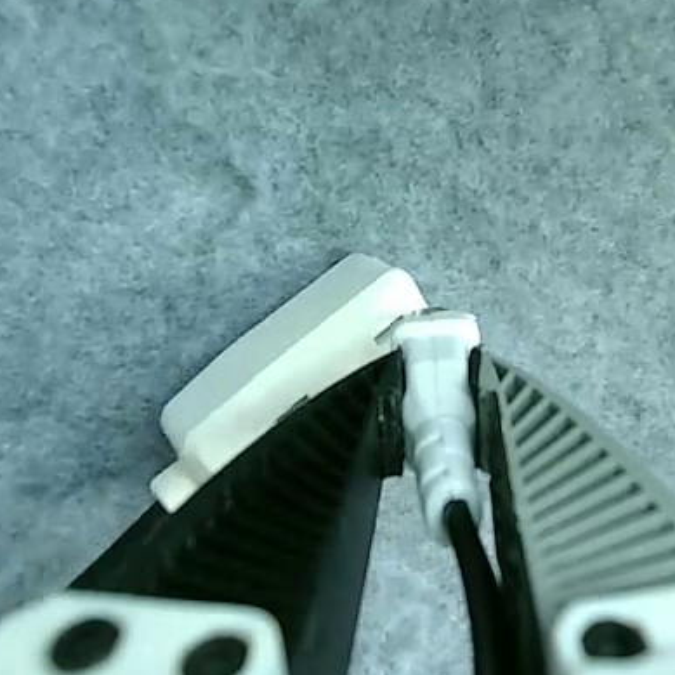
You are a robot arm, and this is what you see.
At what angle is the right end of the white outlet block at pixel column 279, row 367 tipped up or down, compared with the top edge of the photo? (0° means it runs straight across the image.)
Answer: Up by 39°
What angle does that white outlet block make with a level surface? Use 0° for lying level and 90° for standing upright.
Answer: 6°
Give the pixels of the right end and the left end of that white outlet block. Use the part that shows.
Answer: column 403, row 267 and column 140, row 479
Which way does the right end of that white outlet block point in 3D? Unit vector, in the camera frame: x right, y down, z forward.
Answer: (0.78, -0.63, -0.01)
